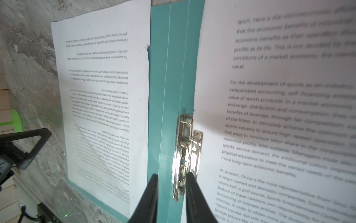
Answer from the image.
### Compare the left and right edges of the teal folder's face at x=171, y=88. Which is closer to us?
right

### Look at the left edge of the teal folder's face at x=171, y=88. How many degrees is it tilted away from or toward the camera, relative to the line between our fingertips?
25 degrees away

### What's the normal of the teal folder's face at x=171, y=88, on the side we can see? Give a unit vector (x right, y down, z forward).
[-0.35, 0.17, -0.92]

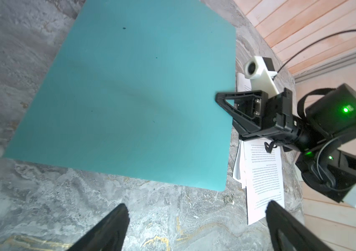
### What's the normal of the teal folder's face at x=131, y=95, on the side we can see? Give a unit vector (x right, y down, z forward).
[0.31, -0.24, -0.92]

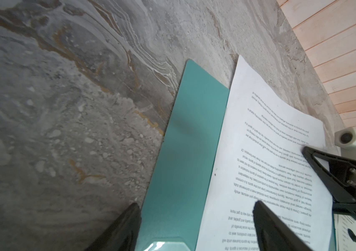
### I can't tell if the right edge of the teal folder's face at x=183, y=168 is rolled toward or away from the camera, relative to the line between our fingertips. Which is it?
away

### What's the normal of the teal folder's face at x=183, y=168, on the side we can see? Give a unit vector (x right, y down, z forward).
[0.46, -0.14, -0.88]

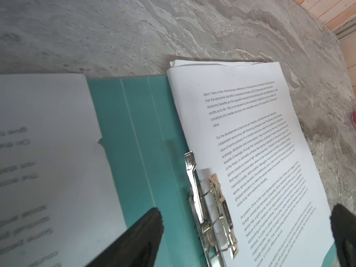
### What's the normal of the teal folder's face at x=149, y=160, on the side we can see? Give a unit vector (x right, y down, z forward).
[0.38, -0.18, -0.91]

